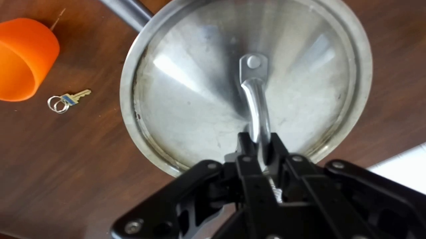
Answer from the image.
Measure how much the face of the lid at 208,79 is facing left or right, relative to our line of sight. 2 deg left.
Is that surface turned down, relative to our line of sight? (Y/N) Y
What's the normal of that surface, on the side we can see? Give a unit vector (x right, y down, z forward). [-0.01, 0.47, -0.88]
